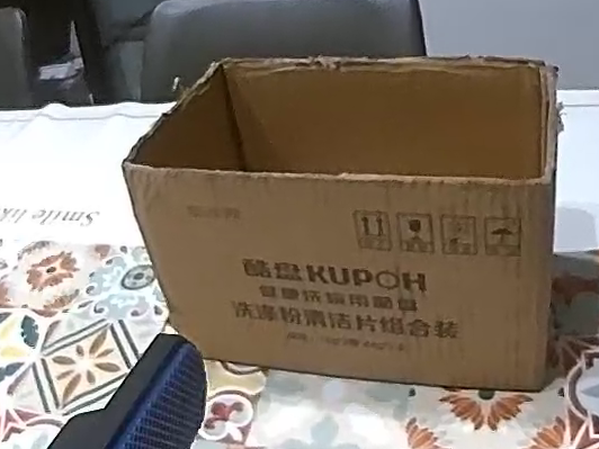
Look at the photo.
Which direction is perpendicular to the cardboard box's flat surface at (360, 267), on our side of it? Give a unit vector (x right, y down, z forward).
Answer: (-0.31, 0.60, -0.74)
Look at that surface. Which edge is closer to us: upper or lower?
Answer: the upper edge
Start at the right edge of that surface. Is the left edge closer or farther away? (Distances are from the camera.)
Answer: farther away
